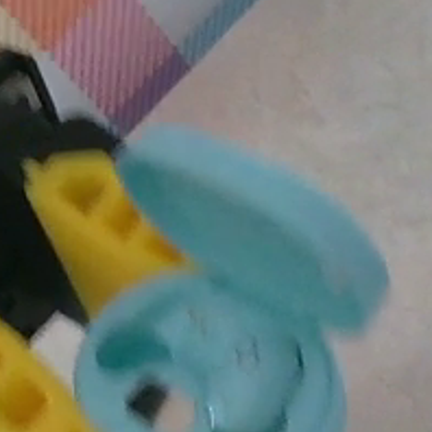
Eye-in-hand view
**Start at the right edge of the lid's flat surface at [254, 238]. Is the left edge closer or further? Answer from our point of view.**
Further

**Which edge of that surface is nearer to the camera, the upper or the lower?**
The upper edge

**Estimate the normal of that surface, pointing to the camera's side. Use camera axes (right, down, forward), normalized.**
[-0.62, 0.67, -0.41]

